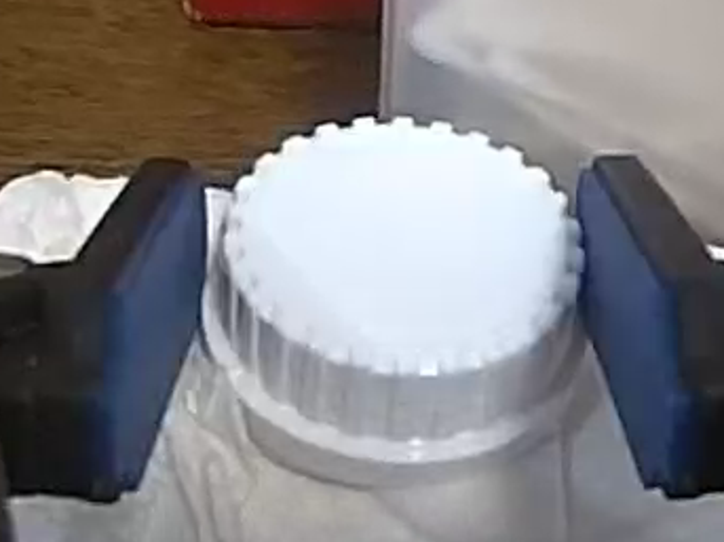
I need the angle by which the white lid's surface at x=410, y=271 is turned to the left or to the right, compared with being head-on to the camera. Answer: 1 degree left
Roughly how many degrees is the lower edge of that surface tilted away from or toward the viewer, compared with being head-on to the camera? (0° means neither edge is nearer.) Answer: 43 degrees toward
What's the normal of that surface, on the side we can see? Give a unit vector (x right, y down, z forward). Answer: (-0.03, -0.68, -0.73)
